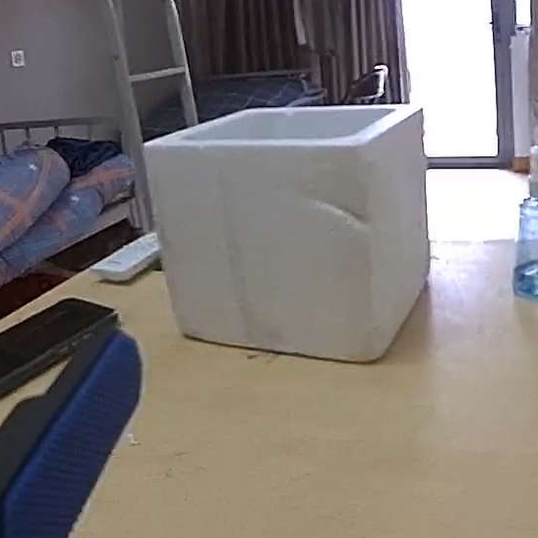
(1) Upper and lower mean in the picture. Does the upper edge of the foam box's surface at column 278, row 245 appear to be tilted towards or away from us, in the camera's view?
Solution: Towards
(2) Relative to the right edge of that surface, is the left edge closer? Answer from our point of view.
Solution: No
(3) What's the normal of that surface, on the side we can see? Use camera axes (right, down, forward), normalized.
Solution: x=-0.44, y=0.40, z=-0.81
